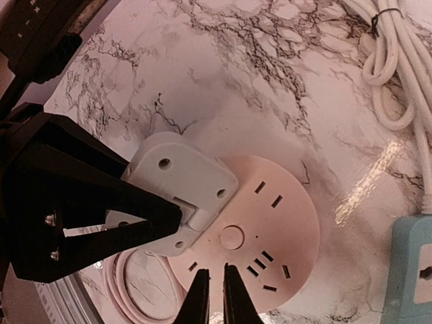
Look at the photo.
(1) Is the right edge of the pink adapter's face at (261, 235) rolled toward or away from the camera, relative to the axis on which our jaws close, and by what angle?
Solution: toward by 26°
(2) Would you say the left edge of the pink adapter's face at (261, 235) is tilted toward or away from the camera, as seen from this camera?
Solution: away
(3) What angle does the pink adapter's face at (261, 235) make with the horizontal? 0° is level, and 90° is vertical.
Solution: 0°
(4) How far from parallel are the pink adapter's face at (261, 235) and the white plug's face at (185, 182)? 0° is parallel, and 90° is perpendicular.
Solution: 60°
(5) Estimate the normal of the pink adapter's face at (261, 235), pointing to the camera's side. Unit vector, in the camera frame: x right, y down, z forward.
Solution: (-0.41, -0.19, -0.89)
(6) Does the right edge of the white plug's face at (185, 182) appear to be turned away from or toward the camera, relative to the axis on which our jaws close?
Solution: away
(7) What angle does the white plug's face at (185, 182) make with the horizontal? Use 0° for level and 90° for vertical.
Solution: 60°
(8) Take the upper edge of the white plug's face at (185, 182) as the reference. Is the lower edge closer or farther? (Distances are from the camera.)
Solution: farther
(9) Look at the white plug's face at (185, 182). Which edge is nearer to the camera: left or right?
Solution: left
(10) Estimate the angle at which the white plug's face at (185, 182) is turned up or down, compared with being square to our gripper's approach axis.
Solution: down by 2°
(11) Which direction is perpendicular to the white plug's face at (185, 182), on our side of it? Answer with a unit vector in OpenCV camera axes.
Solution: (0.37, 0.44, -0.82)
